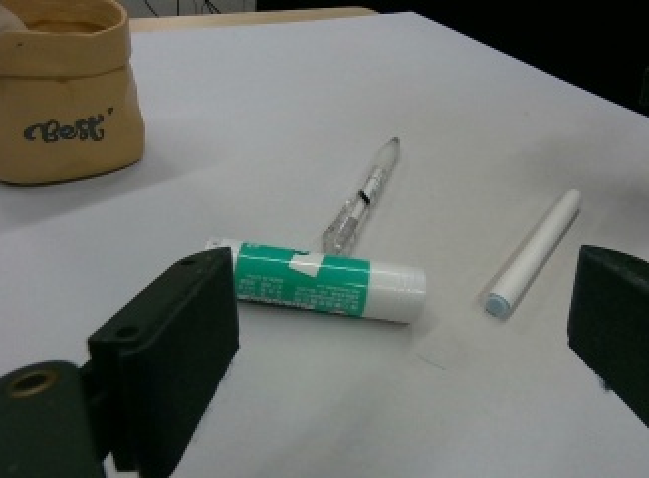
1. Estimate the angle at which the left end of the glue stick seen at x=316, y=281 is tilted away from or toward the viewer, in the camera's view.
0°.
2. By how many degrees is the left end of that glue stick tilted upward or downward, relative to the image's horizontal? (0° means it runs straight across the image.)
9° upward.
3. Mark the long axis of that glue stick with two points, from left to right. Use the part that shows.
x=203, y=263 and x=423, y=299
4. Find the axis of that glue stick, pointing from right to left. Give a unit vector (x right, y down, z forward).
[-0.99, -0.17, 0.00]
